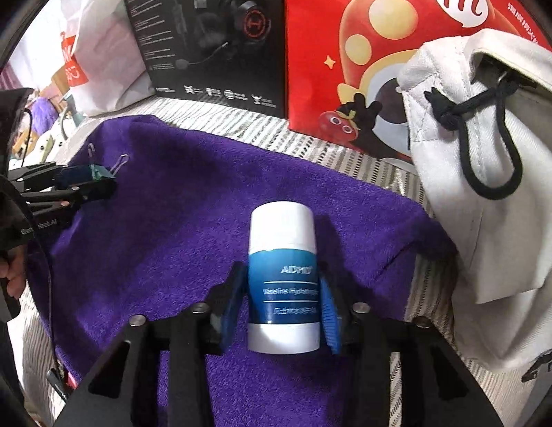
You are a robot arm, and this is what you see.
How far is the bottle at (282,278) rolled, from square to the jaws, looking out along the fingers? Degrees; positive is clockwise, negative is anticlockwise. -1
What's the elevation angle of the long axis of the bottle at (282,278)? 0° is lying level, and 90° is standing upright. 1 deg
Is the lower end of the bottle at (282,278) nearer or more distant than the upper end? nearer
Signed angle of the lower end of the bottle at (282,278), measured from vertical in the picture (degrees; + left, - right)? -1
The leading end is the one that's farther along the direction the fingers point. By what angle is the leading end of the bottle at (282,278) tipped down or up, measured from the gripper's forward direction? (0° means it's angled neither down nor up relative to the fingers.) up by 48 deg
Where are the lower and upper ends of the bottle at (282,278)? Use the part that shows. (283,354) and (281,201)
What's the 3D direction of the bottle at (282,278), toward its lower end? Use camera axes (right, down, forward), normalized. x=0.00, y=0.89, z=-0.46
